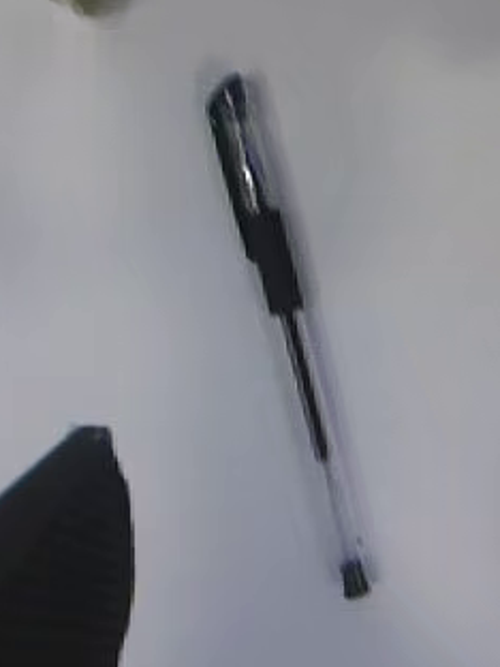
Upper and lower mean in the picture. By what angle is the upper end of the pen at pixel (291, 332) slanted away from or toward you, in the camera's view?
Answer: 9° toward me.
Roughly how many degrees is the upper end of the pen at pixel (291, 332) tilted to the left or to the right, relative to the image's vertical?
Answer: 16° to the left.
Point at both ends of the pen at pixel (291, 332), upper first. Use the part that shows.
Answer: (220, 78) and (364, 595)
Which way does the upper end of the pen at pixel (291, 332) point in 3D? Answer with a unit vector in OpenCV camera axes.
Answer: [-0.27, -0.95, -0.13]
